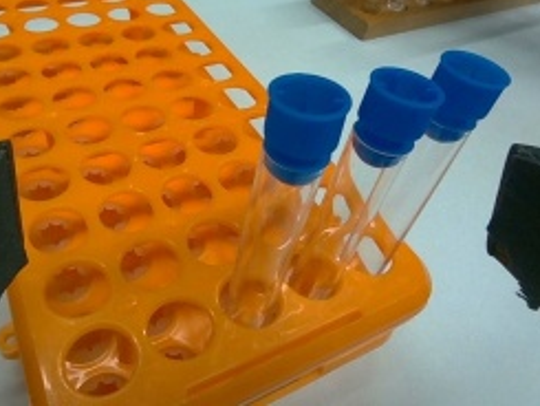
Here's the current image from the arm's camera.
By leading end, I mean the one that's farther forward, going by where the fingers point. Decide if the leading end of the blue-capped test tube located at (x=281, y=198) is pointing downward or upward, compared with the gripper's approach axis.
Downward.
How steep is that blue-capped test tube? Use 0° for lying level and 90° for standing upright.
89°.
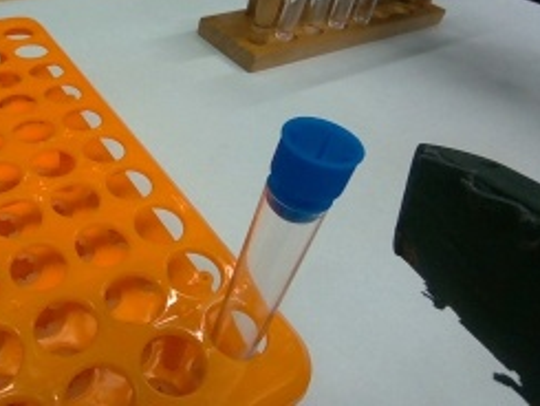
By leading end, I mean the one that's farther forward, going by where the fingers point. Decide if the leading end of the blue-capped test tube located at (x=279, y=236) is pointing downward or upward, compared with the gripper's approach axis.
Downward.
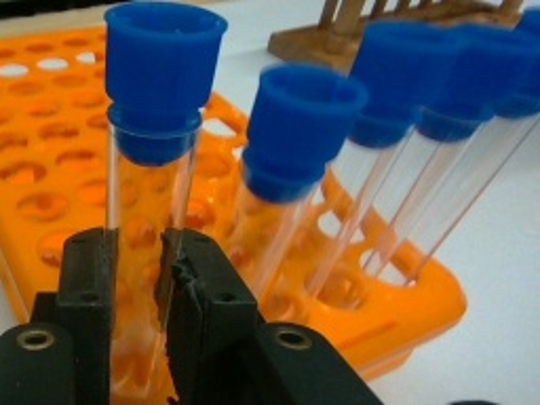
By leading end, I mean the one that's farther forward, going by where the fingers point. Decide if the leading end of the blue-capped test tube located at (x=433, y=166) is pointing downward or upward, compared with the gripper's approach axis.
Downward.
